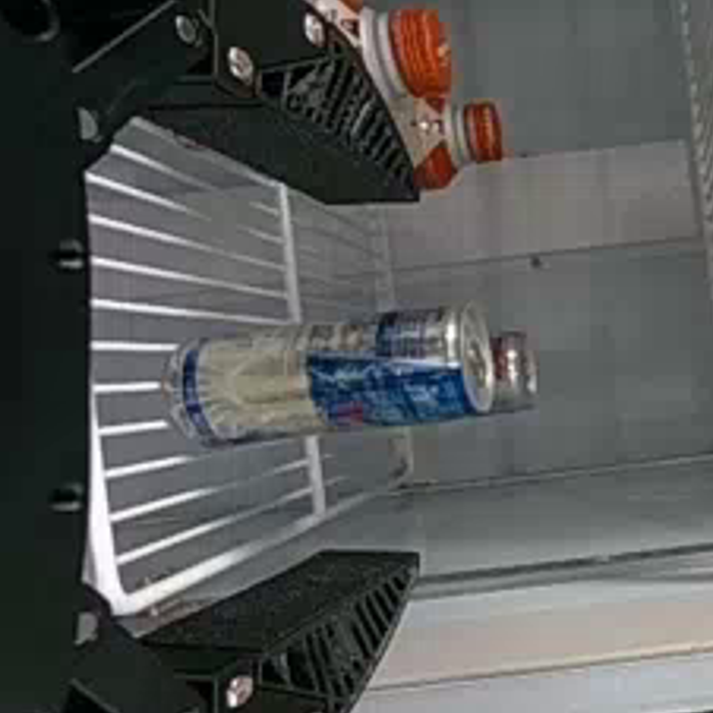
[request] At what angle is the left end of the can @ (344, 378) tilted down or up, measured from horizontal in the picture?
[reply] down by 9 degrees
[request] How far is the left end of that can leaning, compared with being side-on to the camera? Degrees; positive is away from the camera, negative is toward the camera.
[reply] 25
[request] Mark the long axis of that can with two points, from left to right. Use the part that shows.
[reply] (168, 406) and (492, 356)
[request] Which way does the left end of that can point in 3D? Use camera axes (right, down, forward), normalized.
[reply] x=-0.91, y=0.16, z=0.38
